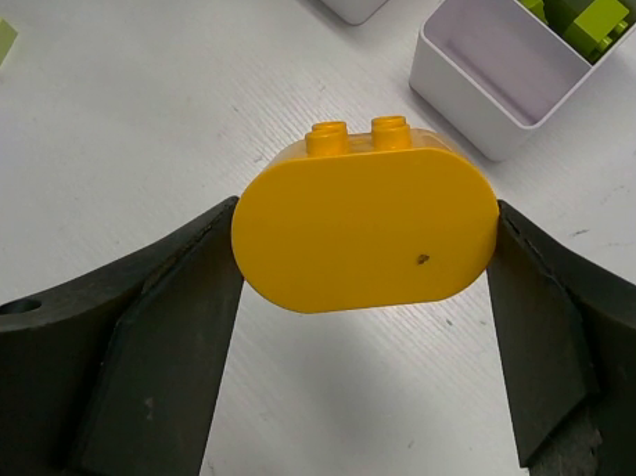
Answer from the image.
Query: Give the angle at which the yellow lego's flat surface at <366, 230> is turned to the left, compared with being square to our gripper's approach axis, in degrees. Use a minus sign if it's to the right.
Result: -4
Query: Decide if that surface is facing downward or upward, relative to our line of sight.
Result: down
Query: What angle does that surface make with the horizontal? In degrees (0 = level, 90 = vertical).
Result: 29°
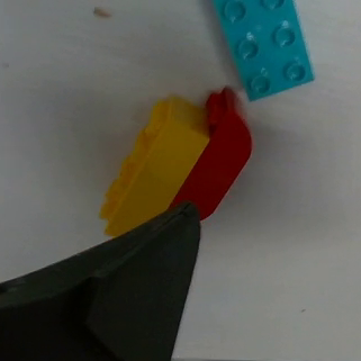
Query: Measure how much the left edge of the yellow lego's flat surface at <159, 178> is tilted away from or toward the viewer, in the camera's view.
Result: away by 8°
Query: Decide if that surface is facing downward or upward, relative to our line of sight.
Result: down
